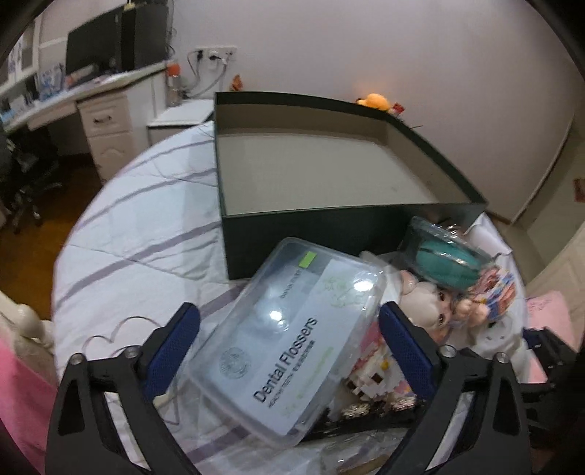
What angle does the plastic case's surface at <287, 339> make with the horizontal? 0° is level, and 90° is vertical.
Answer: 19 degrees
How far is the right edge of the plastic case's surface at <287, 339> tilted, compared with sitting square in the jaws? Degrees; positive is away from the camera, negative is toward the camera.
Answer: -10
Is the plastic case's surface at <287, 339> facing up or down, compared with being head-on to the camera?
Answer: up
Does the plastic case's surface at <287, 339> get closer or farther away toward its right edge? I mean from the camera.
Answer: closer
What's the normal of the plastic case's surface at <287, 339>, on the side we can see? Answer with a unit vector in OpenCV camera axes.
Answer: (-0.15, -0.61, -0.78)
